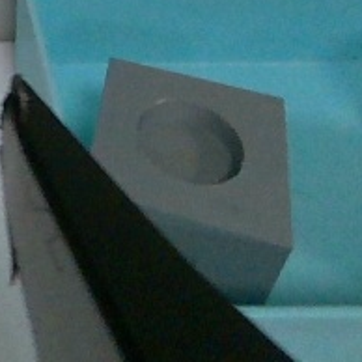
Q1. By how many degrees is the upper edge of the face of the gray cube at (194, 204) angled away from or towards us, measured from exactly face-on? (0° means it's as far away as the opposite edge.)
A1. Away from us by 37°.

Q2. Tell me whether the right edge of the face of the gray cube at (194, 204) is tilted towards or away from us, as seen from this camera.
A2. Away from us.

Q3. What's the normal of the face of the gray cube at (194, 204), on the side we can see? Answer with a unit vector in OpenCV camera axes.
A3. x=0.23, y=-0.60, z=-0.76

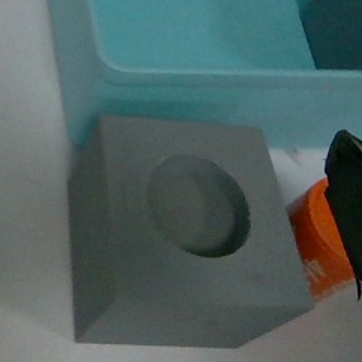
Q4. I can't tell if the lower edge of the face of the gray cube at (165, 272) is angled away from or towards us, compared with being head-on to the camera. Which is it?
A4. Towards us.

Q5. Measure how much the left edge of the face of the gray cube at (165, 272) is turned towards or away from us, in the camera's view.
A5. Towards us by 21°.

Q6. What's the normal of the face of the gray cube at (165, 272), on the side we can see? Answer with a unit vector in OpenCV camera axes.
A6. x=0.36, y=-0.43, z=-0.83

